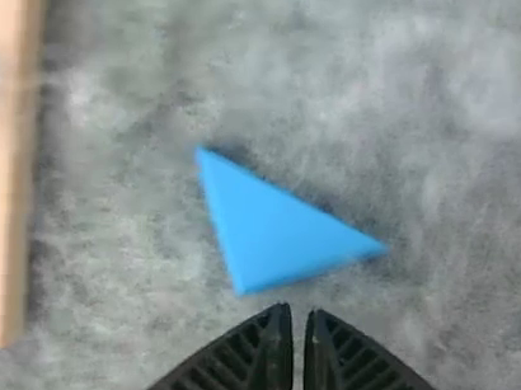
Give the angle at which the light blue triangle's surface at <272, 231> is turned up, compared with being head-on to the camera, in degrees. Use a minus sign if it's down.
5

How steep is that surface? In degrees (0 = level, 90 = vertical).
12 deg

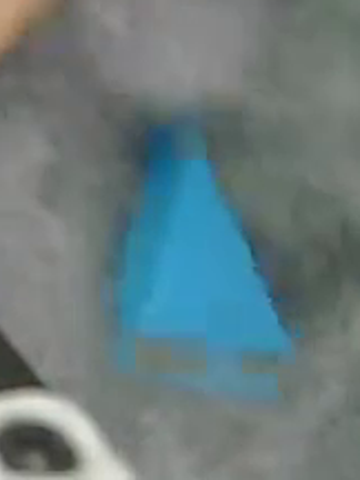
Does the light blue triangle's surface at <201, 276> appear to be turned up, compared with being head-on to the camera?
nope

